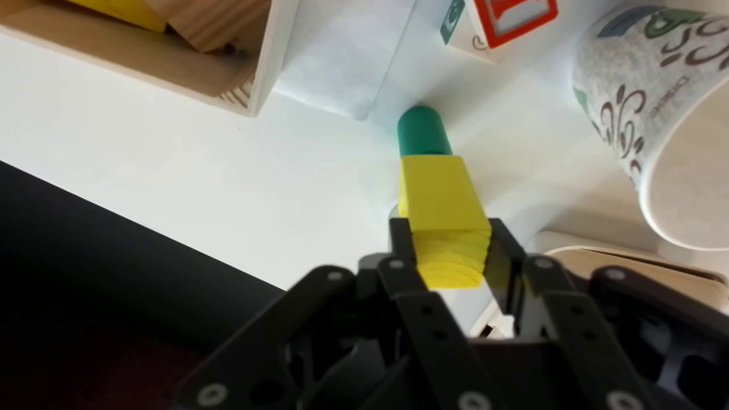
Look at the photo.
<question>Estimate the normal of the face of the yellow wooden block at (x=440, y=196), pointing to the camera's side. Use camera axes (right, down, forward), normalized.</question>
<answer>(-0.04, -0.82, -0.57)</answer>
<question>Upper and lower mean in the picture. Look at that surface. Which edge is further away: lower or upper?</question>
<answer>the upper edge</answer>
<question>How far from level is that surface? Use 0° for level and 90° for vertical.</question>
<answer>89°</answer>
